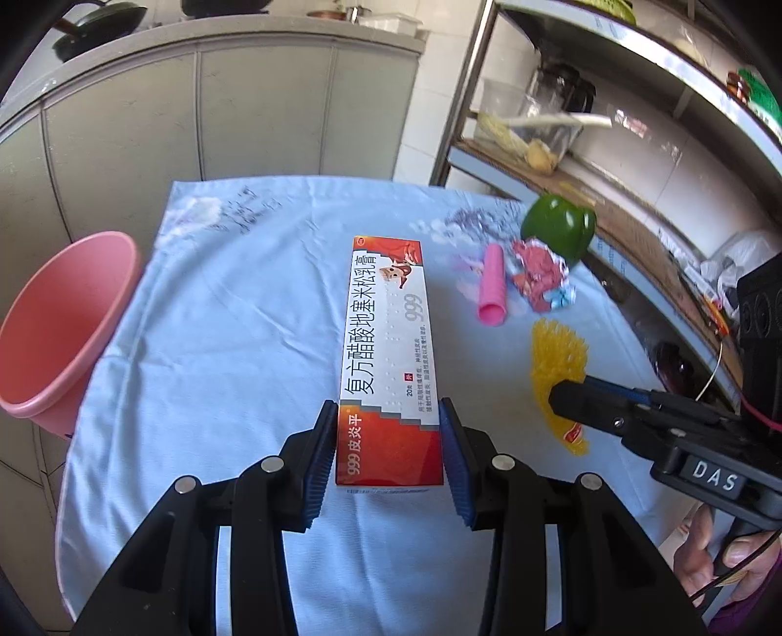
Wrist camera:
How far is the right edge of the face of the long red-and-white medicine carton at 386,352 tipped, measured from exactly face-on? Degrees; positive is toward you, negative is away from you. -8
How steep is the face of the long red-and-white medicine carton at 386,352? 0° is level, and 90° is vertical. 6°
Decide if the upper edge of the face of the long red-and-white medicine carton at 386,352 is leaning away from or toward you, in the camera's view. Away
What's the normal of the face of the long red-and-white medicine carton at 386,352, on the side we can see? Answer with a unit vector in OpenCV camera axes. (0.13, -0.61, -0.78)
